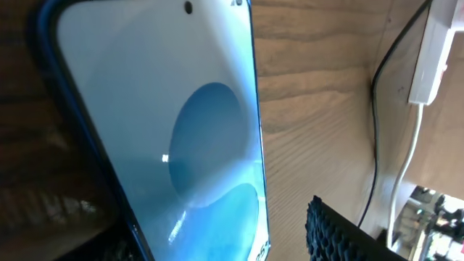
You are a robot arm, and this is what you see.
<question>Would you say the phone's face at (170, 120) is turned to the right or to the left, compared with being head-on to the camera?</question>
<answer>to the right</answer>
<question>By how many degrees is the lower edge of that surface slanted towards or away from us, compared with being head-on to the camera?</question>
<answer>8 deg away from us</answer>
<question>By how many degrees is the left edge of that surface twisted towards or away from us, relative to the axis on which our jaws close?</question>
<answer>46 deg towards us</answer>
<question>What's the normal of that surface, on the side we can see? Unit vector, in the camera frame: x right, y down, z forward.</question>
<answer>(0.71, 0.15, -0.69)</answer>
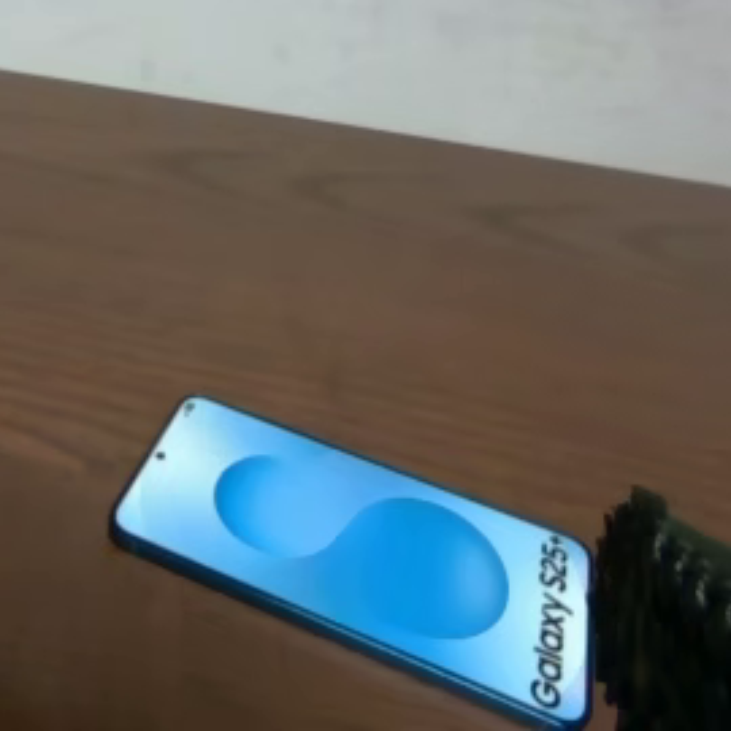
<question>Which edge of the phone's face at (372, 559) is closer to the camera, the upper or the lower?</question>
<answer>the lower edge</answer>
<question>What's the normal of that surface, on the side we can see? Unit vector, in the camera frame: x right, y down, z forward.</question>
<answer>(0.26, -0.73, -0.63)</answer>
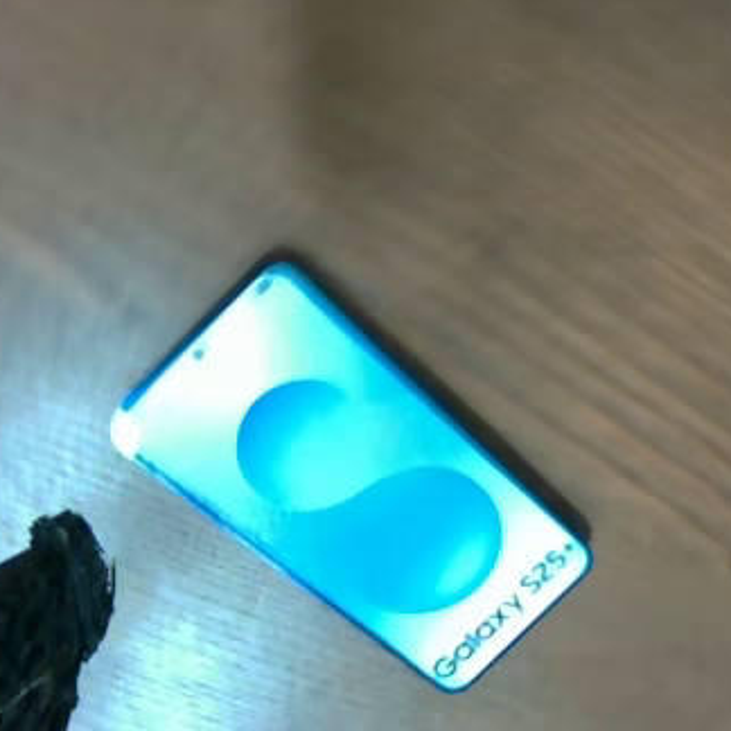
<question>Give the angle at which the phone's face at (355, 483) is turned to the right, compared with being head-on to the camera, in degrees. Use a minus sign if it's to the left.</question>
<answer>6</answer>
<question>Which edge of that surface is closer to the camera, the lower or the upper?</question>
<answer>the upper edge</answer>
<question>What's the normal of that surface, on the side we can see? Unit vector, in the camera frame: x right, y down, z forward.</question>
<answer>(0.11, 0.24, -0.97)</answer>
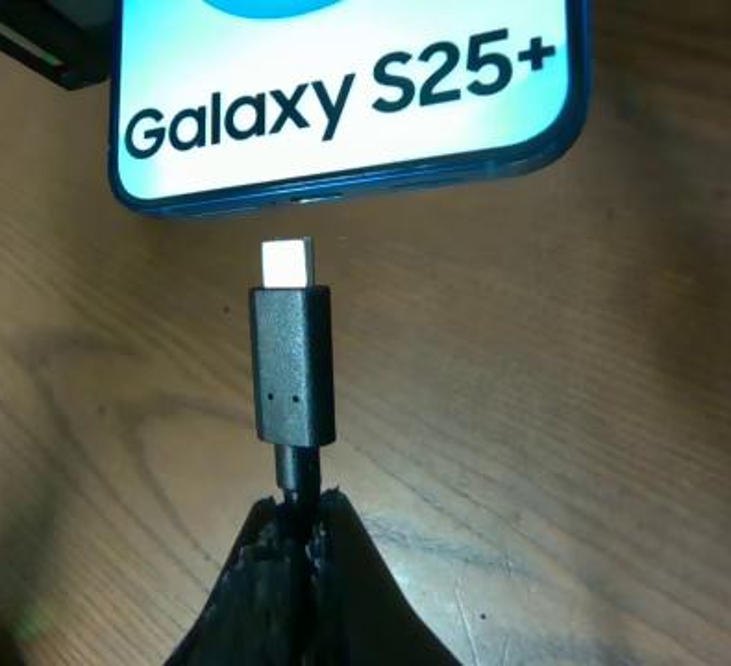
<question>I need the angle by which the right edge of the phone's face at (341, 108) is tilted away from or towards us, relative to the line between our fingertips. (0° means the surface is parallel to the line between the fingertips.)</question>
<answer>25 deg towards us</answer>
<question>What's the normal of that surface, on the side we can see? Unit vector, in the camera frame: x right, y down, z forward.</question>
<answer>(-0.30, -0.07, -0.95)</answer>
